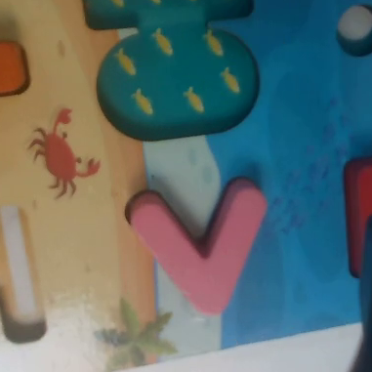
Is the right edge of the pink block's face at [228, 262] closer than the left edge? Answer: No
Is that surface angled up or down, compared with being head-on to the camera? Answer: Down
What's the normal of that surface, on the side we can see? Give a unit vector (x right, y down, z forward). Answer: x=0.14, y=0.23, z=-0.96
